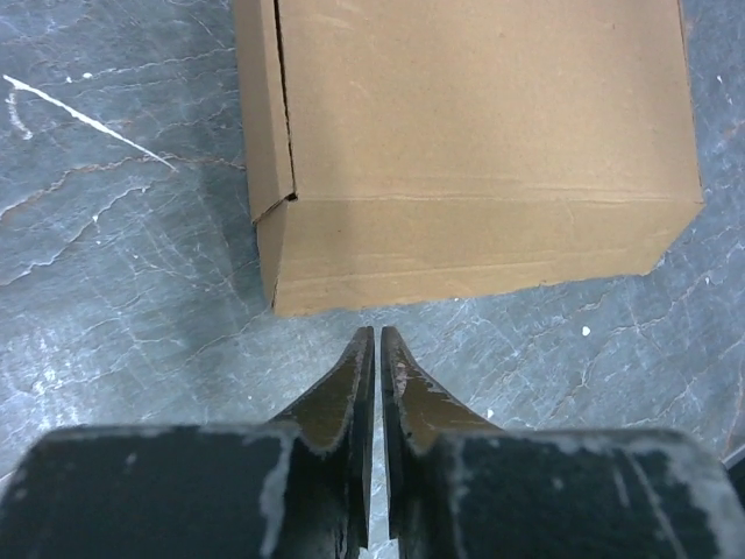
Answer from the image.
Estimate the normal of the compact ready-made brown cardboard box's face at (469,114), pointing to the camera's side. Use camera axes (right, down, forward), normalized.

x=0.43, y=-0.07, z=-0.90

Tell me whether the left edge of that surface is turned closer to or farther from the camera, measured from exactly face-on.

Closer

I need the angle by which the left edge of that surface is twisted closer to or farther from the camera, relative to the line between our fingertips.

26 degrees closer

